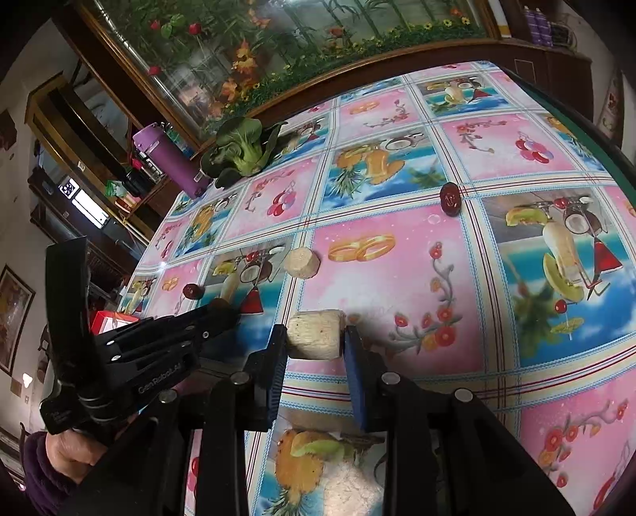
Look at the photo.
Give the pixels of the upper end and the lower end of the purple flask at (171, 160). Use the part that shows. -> (140, 127) and (203, 193)
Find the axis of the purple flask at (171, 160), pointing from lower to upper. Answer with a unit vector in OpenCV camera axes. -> (-0.47, -0.57, -0.67)
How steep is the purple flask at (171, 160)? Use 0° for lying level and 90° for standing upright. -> 89°
